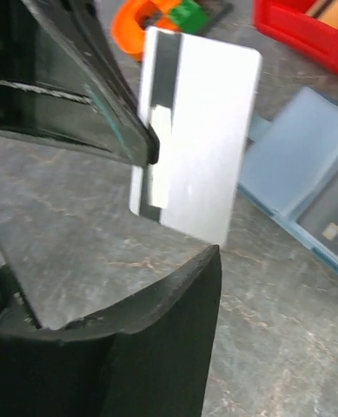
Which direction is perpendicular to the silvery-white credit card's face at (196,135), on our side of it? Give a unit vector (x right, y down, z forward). [-0.53, 0.23, -0.82]
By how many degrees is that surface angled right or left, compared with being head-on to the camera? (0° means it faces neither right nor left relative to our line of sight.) left by 28 degrees
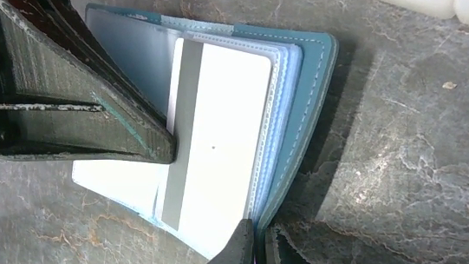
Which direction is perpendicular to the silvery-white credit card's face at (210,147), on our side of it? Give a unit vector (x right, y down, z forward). [-0.70, 0.00, -0.71]
